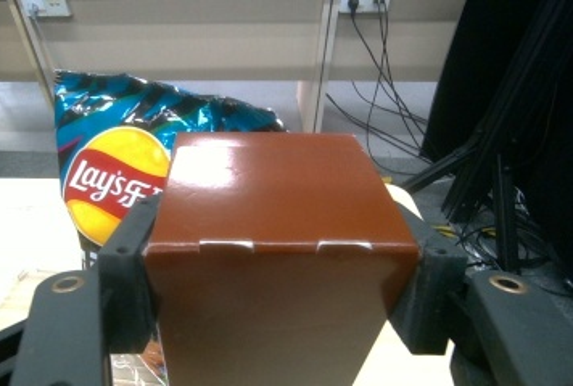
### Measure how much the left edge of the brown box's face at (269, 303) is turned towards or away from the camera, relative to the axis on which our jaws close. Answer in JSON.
{"direction": "towards", "degrees": 1}

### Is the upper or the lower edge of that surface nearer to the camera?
upper

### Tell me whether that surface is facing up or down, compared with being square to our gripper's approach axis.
down

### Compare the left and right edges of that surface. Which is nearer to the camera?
left

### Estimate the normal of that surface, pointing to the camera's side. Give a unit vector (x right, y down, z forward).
(0.15, 0.57, -0.81)

